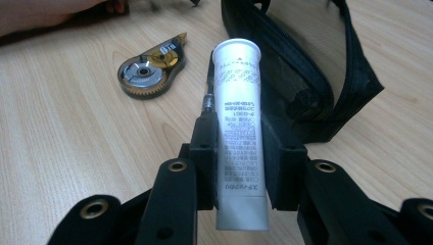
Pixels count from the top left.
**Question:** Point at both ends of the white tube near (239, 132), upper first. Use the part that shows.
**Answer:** (238, 39) and (240, 230)

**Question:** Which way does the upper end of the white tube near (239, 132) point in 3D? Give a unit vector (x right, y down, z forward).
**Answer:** [0.02, -0.93, 0.36]

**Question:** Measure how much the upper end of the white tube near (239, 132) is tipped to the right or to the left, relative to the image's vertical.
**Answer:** left by 1°

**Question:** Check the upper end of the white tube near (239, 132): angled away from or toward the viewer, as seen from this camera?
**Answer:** away

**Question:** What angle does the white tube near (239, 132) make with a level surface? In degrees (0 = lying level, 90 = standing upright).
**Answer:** 15°

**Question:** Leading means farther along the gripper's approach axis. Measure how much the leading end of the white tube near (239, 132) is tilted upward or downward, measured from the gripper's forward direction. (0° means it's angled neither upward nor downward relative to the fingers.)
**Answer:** up by 51°

